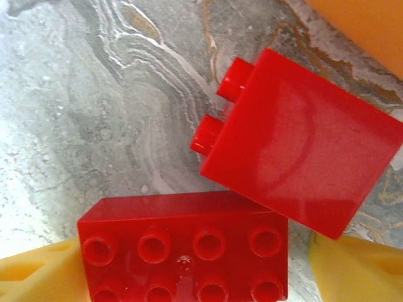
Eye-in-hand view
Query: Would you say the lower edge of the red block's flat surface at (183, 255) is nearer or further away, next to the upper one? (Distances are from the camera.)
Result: further away
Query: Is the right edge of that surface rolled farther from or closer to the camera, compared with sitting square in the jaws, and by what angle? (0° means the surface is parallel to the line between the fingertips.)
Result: 1 deg closer to the camera
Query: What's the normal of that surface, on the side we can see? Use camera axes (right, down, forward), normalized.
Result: [-0.02, 0.18, -0.98]
